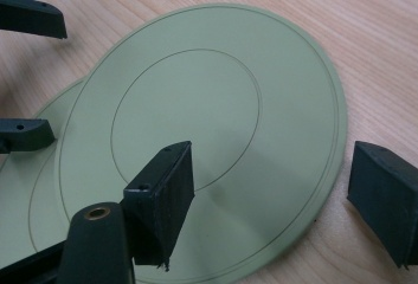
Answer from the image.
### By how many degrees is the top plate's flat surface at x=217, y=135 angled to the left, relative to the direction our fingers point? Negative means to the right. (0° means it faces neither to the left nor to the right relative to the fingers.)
15

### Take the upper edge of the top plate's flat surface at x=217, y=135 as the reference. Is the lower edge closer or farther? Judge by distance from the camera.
closer

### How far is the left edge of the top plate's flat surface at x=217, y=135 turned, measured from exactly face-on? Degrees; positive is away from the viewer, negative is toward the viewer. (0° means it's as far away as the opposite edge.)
20

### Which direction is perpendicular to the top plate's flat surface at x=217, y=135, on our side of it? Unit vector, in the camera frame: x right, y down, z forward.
(-0.35, -0.31, -0.88)

